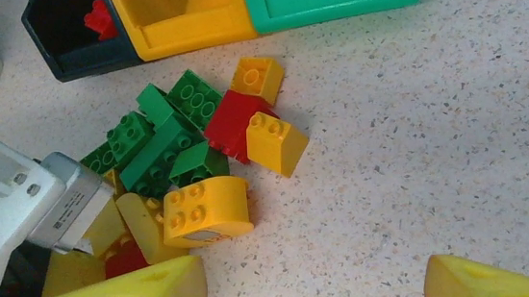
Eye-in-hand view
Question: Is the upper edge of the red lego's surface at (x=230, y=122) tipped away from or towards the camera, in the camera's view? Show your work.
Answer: Normal (right, down, forward): x=-0.49, y=-0.30, z=-0.82
Result: Away

